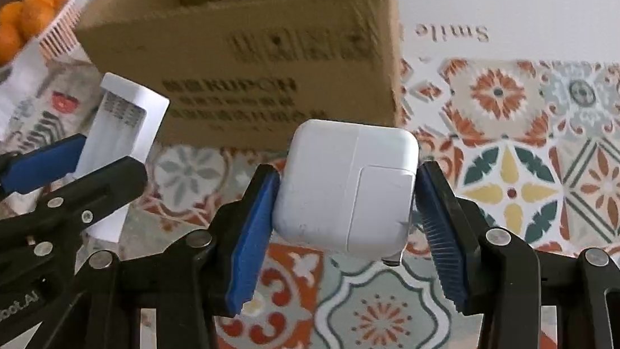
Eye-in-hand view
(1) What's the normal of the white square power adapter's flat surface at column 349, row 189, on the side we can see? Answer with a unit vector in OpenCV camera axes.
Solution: [-0.19, -0.23, -0.95]
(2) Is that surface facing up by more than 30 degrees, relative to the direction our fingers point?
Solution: Yes
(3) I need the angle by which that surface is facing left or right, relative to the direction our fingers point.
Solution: 8 degrees left
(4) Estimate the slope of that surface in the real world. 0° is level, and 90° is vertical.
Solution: 13 degrees
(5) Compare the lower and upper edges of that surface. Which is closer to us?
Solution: Lower
